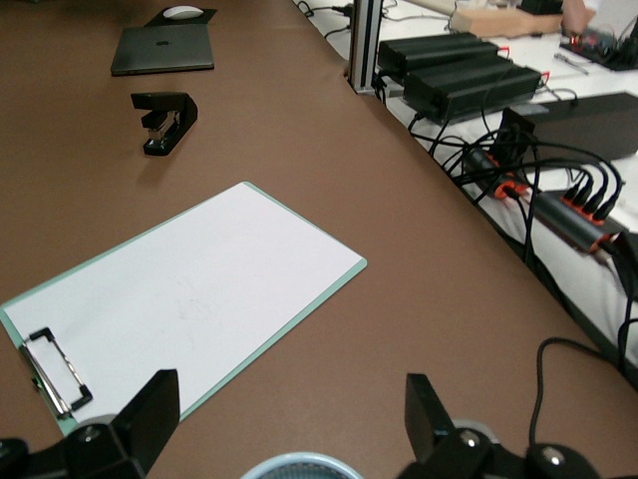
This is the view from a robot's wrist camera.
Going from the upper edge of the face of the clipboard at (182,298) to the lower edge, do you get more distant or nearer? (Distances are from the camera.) nearer
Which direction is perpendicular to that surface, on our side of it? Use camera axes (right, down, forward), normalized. x=0.03, y=-0.73, z=-0.68
